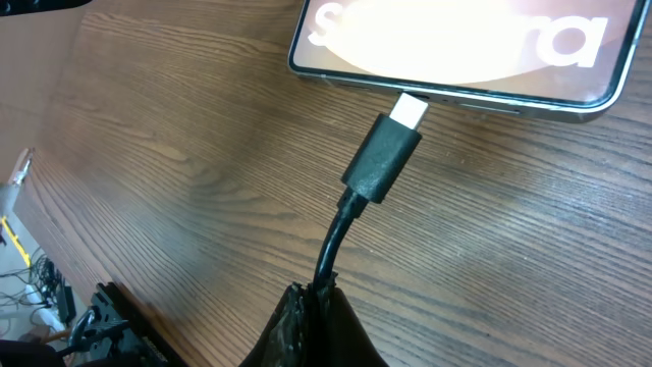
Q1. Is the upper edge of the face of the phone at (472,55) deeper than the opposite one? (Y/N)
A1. Y

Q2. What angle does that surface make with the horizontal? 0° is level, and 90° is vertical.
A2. 4°

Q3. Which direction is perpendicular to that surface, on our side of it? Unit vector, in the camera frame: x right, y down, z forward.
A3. x=-0.43, y=-0.13, z=-0.90

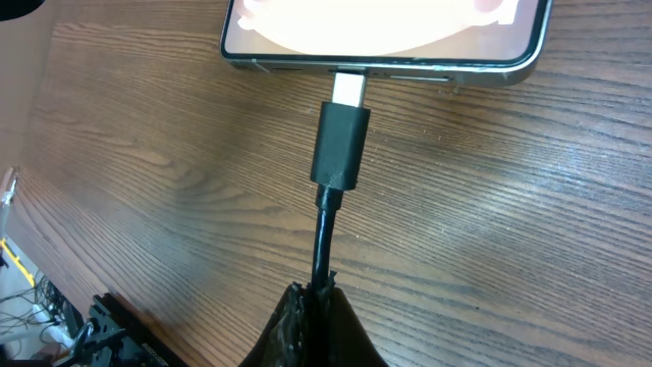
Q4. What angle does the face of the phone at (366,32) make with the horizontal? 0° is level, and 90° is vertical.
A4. 9°

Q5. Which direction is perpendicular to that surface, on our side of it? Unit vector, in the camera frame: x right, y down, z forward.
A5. x=-0.37, y=-0.02, z=-0.93

